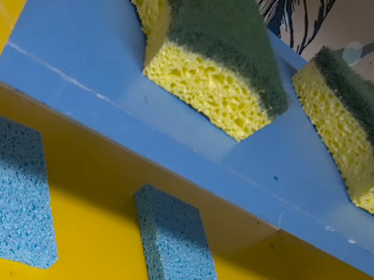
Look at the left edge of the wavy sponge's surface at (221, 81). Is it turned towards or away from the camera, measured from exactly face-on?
towards the camera
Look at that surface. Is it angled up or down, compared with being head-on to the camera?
down
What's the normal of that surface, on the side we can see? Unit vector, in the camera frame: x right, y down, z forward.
[0.19, 0.62, -0.77]
